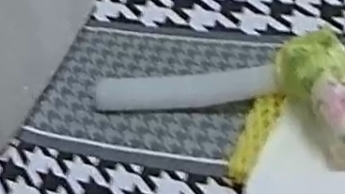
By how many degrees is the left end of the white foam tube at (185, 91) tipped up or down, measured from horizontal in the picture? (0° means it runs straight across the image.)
5° down
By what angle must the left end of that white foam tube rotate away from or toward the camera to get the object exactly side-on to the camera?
Turn it 8° toward the camera
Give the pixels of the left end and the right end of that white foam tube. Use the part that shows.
(94, 97) and (275, 81)
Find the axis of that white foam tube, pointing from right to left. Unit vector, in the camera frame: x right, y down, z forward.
(-0.98, 0.08, 0.16)
